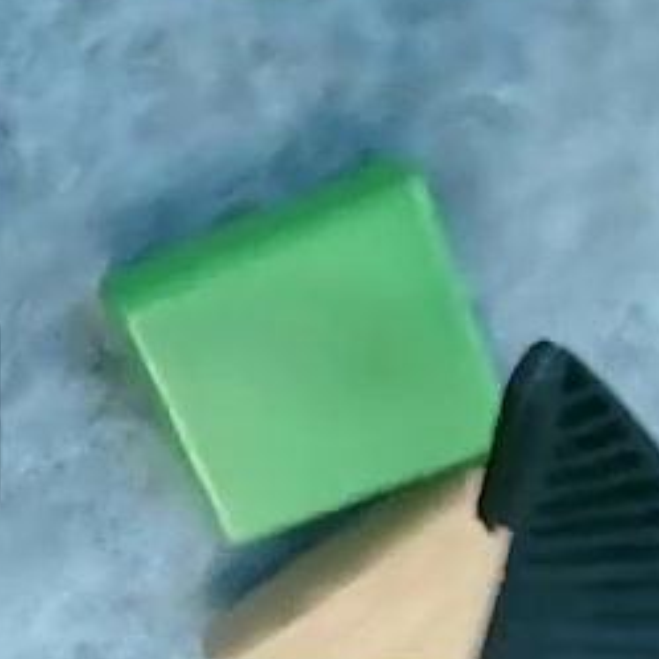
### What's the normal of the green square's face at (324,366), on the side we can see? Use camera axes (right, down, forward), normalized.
[0.20, 0.46, -0.86]

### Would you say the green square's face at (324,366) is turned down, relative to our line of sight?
yes

